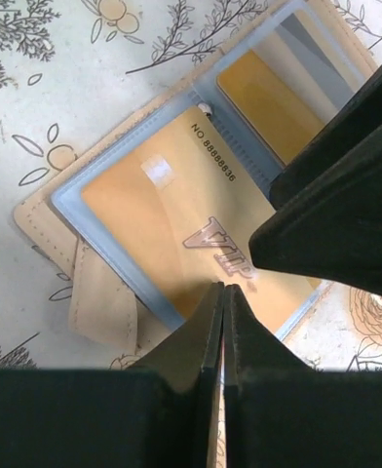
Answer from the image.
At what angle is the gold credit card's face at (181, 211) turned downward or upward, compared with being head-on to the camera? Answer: Up by 9 deg.
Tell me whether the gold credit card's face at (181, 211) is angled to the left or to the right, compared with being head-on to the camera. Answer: Right.
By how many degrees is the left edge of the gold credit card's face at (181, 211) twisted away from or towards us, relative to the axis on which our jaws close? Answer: Towards by 21 deg.
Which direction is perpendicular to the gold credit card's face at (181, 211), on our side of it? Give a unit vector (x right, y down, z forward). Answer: [0.26, -0.11, -0.96]
